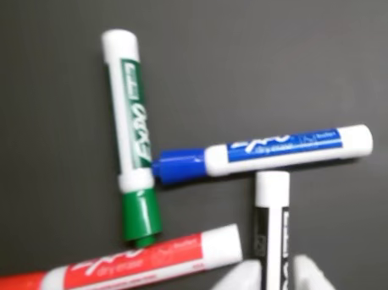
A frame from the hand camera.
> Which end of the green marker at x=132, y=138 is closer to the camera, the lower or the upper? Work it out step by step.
Ends: upper x=120, y=30; lower x=143, y=247
Axis, lower to upper (right, down, forward): (-0.15, -0.98, 0.14)
Result: Lower
